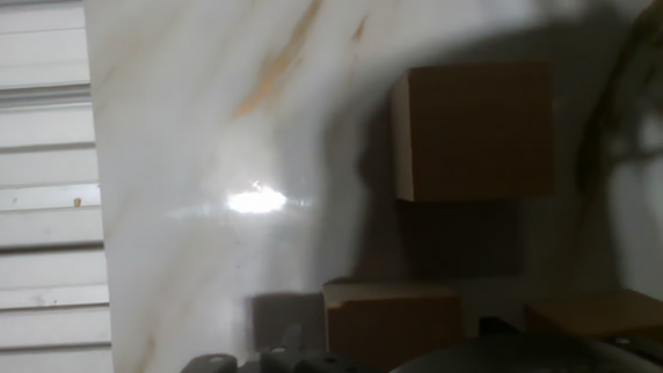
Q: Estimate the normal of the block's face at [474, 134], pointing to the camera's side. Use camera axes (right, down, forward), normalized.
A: (0.04, 0.00, -1.00)
